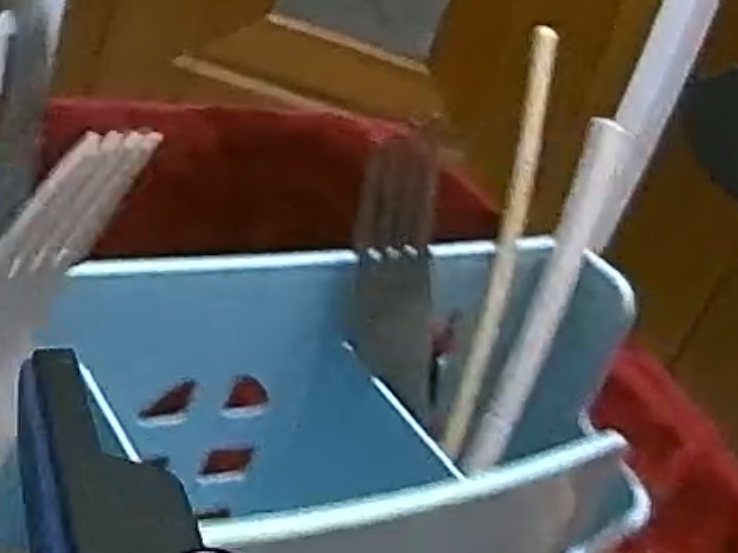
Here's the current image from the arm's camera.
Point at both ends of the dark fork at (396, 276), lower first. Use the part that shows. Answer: (395, 421) and (391, 131)
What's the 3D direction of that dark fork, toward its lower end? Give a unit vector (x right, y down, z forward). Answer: (0.04, 0.87, 0.48)
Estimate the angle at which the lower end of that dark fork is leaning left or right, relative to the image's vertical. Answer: Right by 1 degree
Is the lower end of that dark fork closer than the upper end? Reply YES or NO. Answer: NO
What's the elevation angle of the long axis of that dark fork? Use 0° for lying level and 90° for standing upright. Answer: 66 degrees
